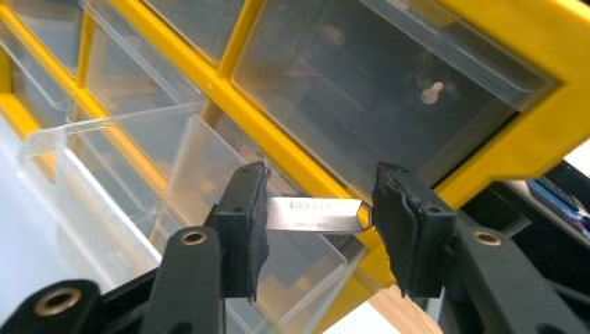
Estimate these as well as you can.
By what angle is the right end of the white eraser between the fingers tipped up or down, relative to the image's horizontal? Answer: 1° down.
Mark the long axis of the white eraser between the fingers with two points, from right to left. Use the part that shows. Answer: (370, 217) and (267, 215)
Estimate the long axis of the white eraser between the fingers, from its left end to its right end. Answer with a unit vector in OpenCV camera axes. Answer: x=1.00, y=0.01, z=-0.07
